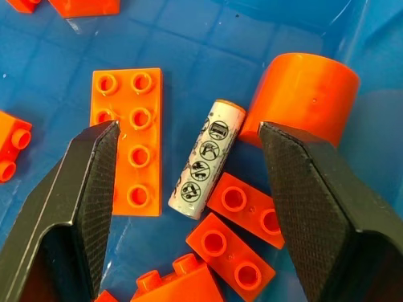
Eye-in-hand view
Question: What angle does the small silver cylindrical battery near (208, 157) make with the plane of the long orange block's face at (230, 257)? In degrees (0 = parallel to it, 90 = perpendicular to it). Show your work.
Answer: Ends: upper (232, 102); lower (183, 214)
Axis, lower to upper (right, down, forward): x=0.40, y=-0.91, z=0.06
Other normal: x=0.01, y=-0.10, z=-1.00
Result: 2°.

